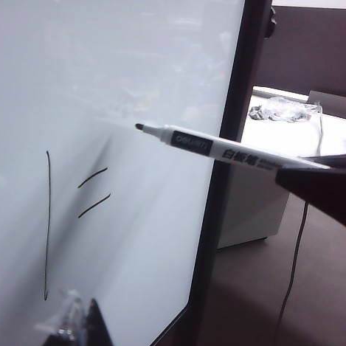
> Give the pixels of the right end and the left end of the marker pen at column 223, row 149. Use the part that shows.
column 326, row 174 and column 135, row 127
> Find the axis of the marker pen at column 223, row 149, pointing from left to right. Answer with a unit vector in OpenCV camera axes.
(0.95, 0.28, -0.16)
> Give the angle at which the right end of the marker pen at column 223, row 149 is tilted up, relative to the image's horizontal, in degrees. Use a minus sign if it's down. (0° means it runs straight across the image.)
-14
